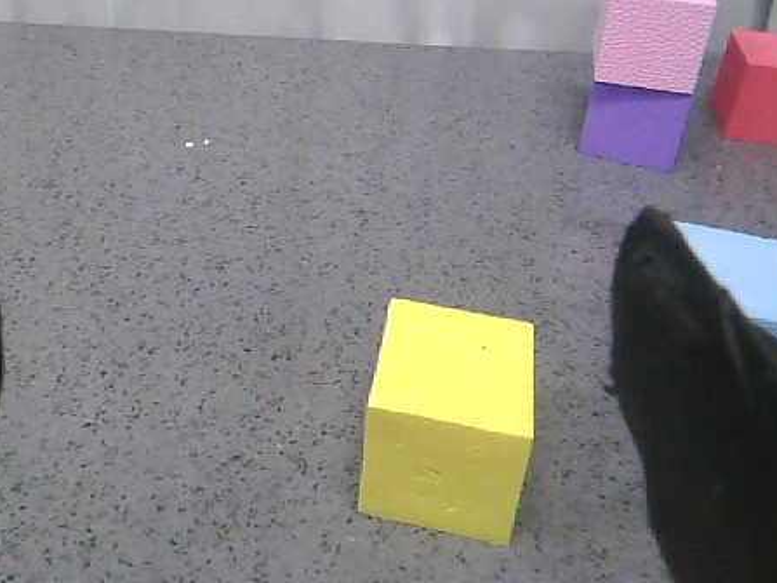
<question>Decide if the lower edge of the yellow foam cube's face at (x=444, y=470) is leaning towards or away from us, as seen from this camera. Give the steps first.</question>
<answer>Normal (right, down, forward): [-0.16, 0.64, -0.75]
Result: Away.</answer>
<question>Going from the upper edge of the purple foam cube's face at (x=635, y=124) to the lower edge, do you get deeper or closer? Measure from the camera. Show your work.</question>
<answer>Normal (right, down, forward): [-0.31, 0.65, -0.70]
Result: Deeper.</answer>
